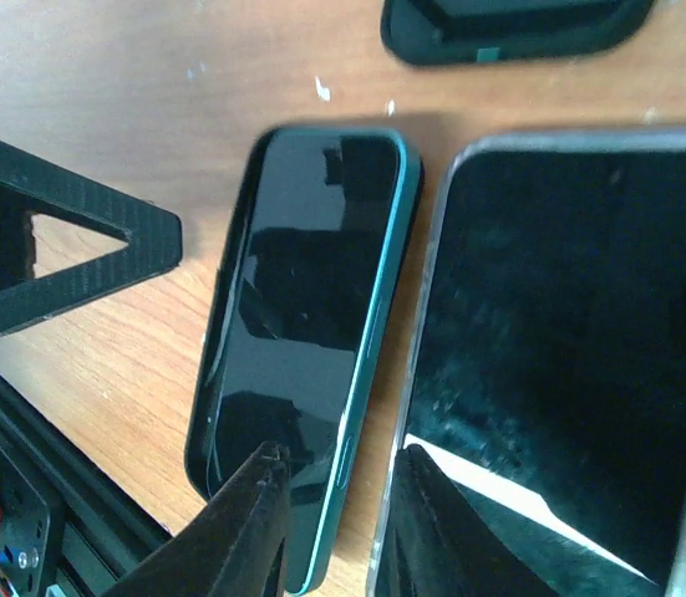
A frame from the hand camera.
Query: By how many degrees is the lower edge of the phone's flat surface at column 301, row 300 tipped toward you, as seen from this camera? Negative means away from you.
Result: 3
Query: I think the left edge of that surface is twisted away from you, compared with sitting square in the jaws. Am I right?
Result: yes
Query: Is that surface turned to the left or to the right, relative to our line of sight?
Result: left
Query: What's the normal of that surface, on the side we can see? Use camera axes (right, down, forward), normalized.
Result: [-0.62, -0.05, -0.79]
